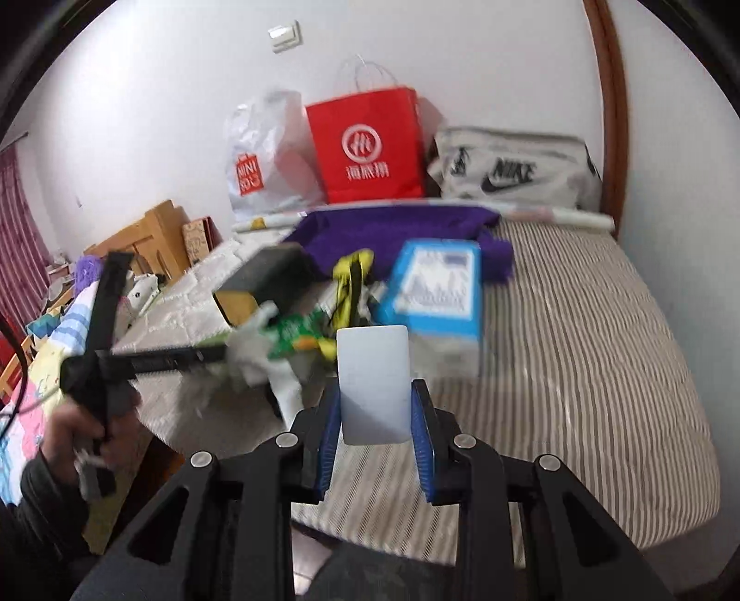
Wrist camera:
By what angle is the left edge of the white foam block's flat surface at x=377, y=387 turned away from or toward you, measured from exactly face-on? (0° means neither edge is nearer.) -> 1 deg away.
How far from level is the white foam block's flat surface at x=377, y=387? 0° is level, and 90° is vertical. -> 48 deg.
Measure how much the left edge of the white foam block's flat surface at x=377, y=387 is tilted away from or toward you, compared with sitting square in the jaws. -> 2 deg away.
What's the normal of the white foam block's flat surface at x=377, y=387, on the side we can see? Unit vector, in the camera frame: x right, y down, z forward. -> x=-0.04, y=-0.10, z=-0.99
